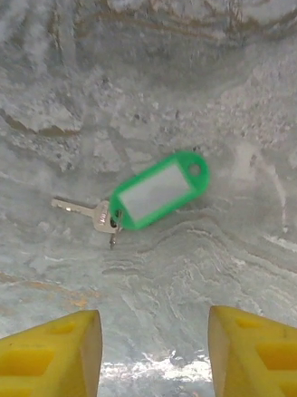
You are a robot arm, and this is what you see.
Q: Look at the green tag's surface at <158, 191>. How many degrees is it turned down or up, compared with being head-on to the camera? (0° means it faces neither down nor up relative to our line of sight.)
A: 1° up
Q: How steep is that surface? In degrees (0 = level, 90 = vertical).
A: 1°
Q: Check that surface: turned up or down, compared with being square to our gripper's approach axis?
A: up
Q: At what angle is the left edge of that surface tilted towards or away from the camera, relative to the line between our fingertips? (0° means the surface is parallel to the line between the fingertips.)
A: 4° away
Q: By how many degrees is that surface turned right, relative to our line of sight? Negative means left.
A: -3
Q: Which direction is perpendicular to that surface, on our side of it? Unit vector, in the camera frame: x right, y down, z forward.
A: [-0.09, 0.00, -1.00]
